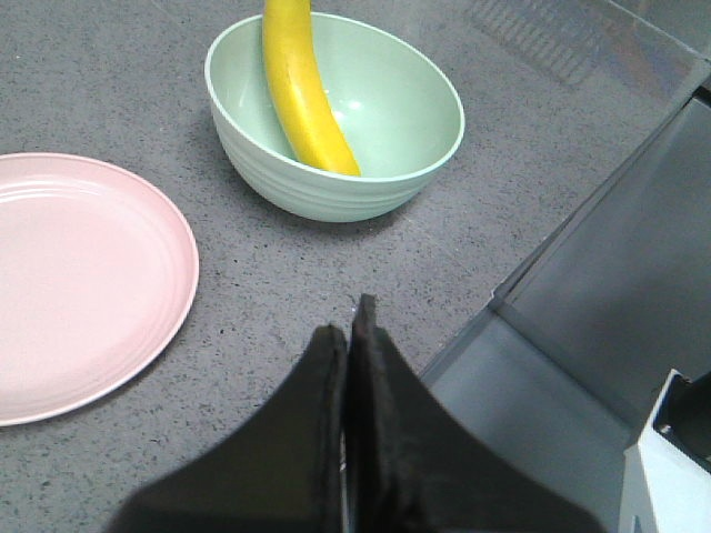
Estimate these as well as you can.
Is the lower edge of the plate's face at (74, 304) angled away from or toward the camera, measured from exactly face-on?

Toward the camera.

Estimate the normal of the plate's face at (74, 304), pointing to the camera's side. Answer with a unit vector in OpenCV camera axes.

x=0.22, y=-0.58, z=-0.78

